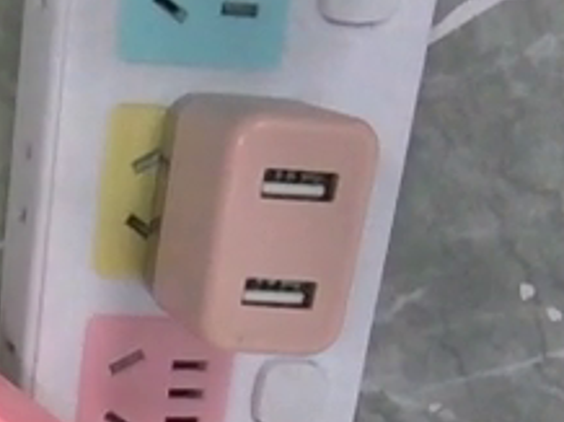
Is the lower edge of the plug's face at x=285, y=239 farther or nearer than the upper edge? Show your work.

Normal (right, down, forward): (0.36, 0.16, -0.92)
Result: Farther

